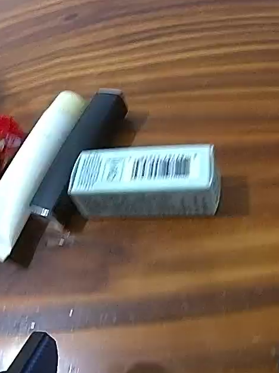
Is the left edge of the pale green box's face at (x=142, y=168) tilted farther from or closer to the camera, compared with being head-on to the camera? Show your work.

Normal (right, down, forward): x=-0.24, y=-0.55, z=-0.80
Result: Farther from the camera.

